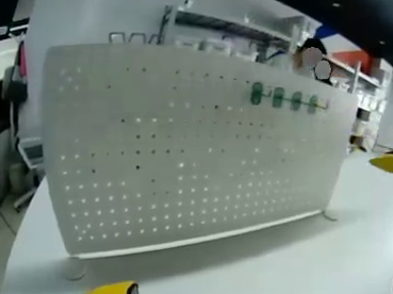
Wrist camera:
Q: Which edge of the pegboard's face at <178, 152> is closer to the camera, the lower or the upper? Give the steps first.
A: Normal (right, down, forward): x=0.32, y=0.30, z=-0.90
Result: Upper.
